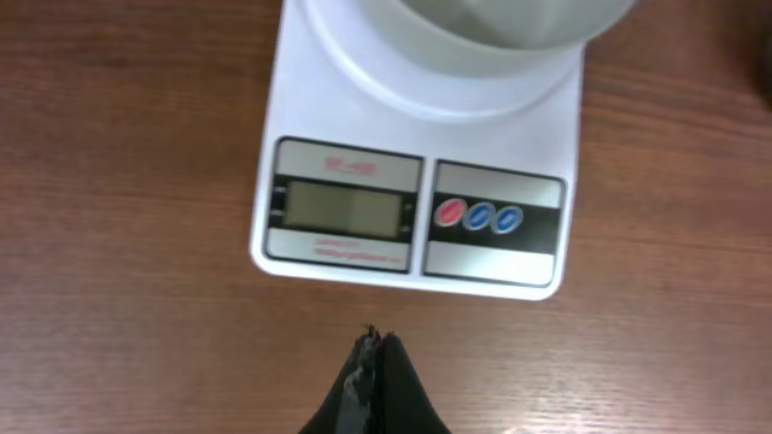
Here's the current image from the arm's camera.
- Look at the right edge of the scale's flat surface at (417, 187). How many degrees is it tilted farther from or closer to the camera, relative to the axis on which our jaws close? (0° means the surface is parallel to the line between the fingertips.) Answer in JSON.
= {"direction": "farther", "degrees": 9}
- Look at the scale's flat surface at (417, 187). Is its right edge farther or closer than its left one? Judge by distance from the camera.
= Farther
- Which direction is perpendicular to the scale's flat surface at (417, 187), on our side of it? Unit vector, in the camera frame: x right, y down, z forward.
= [0.15, 0.01, -0.99]
